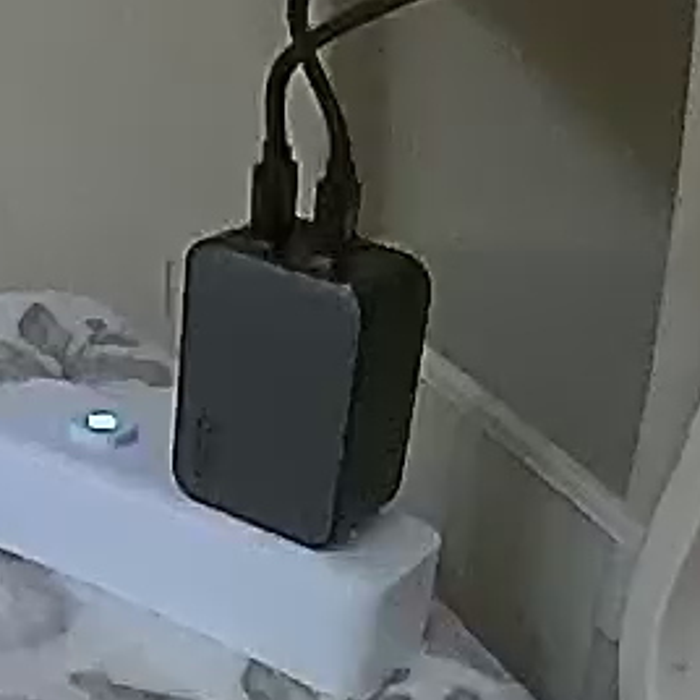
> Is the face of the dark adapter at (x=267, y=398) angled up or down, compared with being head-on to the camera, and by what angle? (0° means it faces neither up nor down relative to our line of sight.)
down by 21°
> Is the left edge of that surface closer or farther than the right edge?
farther
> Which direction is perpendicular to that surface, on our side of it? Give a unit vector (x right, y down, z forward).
(-0.33, 0.29, -0.90)
